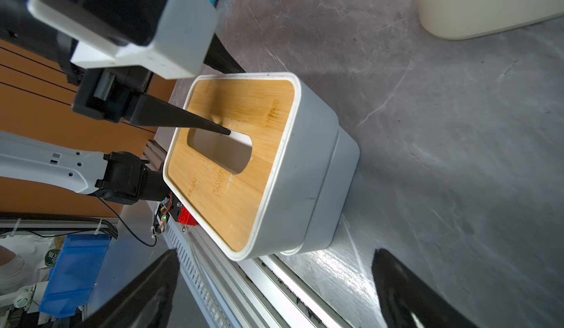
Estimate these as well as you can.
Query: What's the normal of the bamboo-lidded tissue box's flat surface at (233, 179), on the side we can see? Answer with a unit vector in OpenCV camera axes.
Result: x=-0.62, y=-0.18, z=-0.76
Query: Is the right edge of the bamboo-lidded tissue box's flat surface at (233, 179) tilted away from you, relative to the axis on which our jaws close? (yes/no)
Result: No.
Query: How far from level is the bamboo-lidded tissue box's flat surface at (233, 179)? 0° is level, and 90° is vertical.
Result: 3°.
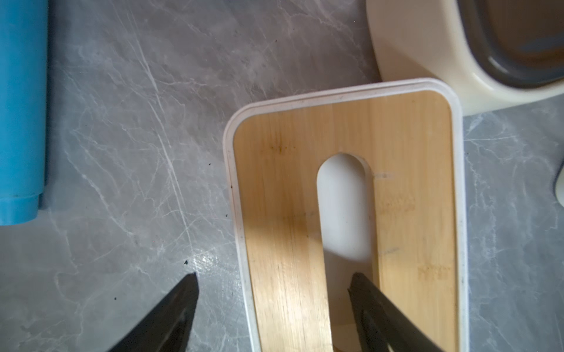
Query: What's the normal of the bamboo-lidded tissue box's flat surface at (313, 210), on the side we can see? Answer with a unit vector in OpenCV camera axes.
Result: x=0.04, y=0.13, z=-0.99
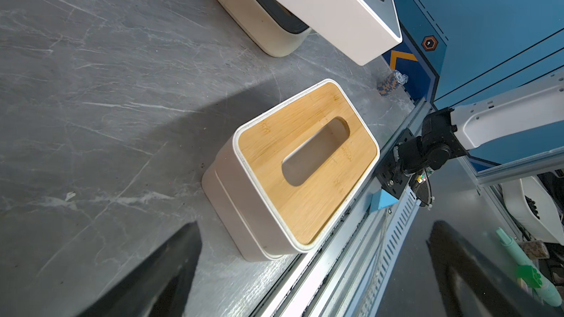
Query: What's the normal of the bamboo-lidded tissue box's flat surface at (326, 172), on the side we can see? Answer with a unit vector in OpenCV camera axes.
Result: x=0.47, y=-0.28, z=-0.84
